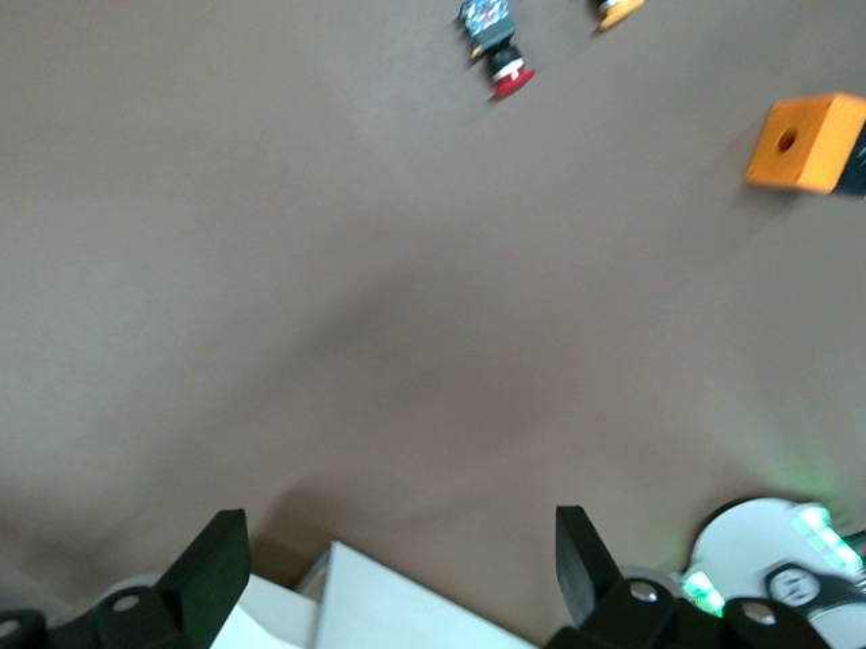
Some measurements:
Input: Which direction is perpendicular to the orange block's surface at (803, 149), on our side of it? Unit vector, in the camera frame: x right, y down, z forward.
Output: [-0.97, -0.18, -0.13]
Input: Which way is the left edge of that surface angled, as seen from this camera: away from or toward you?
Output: away from me
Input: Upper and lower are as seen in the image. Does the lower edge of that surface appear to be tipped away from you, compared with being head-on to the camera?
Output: no
